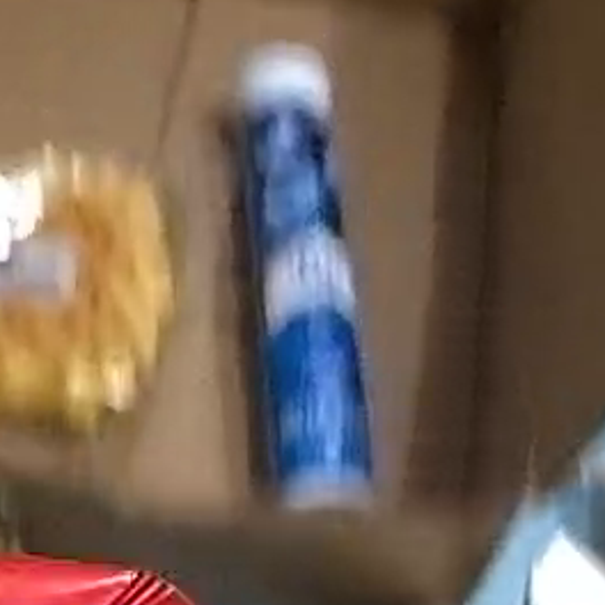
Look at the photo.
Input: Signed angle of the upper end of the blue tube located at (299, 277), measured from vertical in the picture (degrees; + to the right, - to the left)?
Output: -5
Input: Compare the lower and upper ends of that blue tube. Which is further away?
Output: The upper end
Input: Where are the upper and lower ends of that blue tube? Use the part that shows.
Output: (275, 47) and (314, 508)
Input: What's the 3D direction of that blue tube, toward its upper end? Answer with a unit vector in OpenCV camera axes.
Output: [-0.07, -0.86, 0.51]
